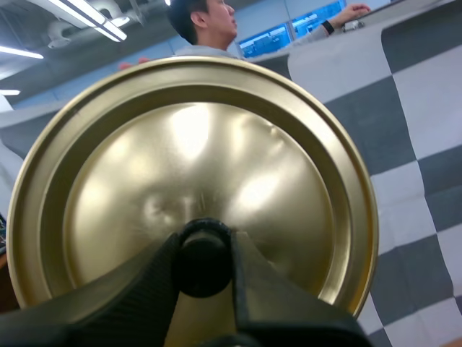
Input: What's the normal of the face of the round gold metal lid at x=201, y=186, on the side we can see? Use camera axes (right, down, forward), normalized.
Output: (0.04, -0.02, -1.00)
